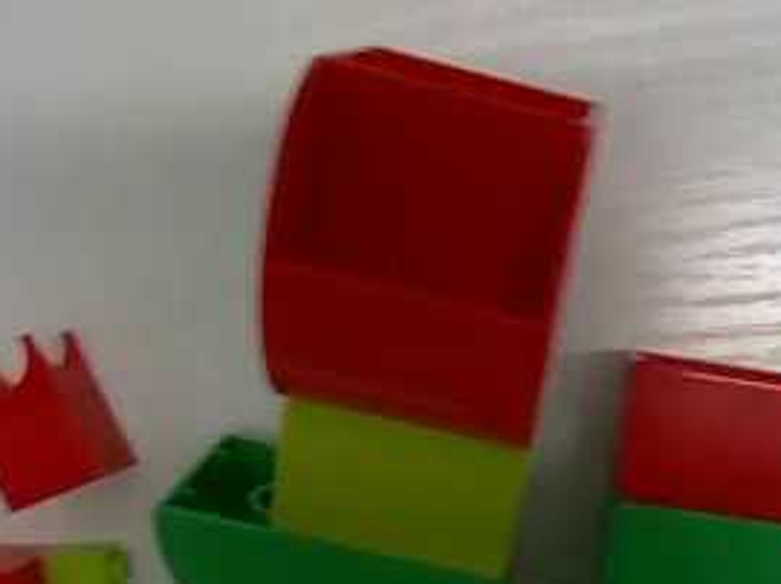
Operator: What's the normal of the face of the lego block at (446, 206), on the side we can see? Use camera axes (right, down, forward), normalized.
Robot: x=-0.13, y=-0.14, z=-0.98
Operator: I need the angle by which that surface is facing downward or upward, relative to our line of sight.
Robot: 12 degrees upward
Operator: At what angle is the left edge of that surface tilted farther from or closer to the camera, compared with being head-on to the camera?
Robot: 5 degrees farther from the camera
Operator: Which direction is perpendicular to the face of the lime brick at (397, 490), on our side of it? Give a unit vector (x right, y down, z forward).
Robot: x=-0.19, y=0.22, z=-0.96
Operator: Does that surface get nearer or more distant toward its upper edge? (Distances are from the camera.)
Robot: nearer
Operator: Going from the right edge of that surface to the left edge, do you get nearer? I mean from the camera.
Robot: no
